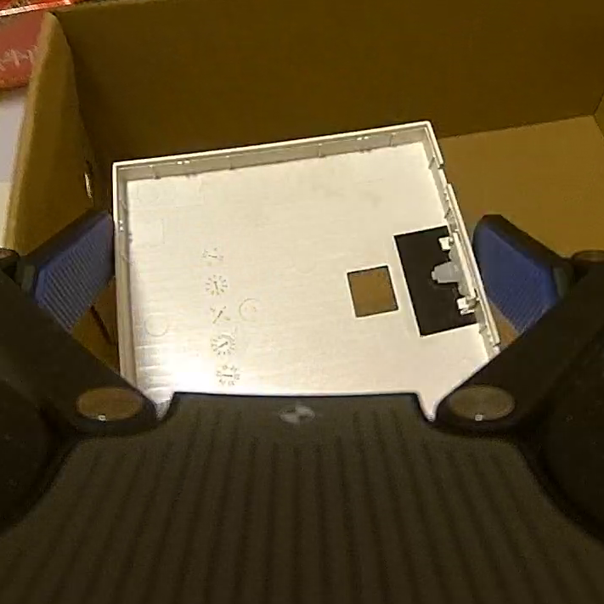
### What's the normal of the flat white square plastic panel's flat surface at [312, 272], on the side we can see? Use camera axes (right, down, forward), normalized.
[-0.05, -0.28, -0.96]

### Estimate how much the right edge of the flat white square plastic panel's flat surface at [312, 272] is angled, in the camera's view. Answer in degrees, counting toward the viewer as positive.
2

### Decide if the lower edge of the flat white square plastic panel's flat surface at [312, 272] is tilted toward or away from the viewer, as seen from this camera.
toward

